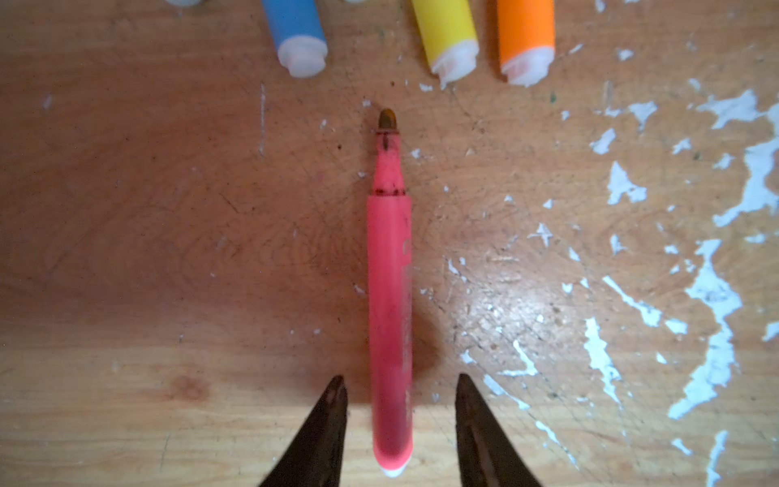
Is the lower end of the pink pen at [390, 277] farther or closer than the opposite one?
Farther.
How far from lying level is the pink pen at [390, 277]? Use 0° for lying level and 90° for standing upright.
2°.
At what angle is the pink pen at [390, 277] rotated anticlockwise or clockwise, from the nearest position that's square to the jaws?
0°.
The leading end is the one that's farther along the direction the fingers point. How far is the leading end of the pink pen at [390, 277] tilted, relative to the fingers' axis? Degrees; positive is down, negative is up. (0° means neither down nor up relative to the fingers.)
-71
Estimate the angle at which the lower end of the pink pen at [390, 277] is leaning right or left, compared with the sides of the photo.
1° right.
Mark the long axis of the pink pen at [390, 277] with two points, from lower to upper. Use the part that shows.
[392, 477] and [388, 109]
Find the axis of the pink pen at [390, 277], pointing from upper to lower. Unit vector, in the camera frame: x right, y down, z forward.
[0.01, 0.99, 0.17]
